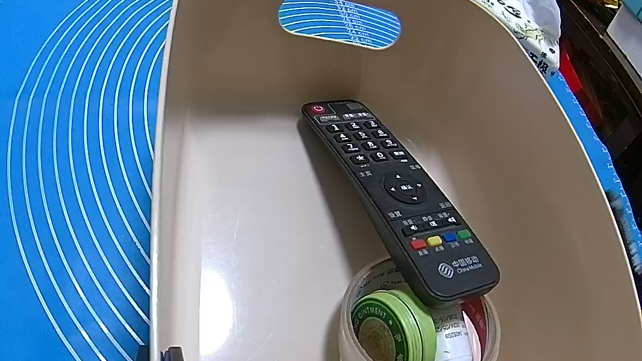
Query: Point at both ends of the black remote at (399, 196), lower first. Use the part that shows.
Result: (471, 305) and (316, 94)
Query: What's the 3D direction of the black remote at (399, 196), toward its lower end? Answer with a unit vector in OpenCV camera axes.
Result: (0.45, 0.66, -0.60)
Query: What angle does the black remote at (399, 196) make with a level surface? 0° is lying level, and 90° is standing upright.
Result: 12°
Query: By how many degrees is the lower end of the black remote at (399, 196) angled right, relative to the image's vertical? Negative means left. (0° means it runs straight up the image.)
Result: 36
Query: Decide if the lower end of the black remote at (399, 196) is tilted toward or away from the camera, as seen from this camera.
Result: toward
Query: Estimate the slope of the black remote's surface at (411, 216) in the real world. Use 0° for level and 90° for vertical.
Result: 14°
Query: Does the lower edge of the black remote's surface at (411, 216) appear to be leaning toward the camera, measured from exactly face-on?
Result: yes
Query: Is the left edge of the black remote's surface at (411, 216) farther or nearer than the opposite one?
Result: nearer
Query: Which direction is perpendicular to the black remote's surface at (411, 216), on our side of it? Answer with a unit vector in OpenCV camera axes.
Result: (0.14, -0.72, -0.68)
